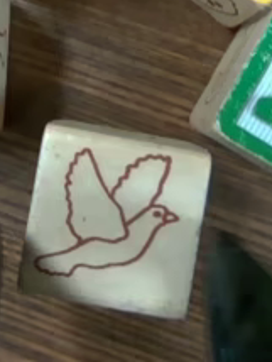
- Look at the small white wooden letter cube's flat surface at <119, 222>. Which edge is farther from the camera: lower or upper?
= The lower edge
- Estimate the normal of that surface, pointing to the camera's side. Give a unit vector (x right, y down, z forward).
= x=0.02, y=0.13, z=-0.99
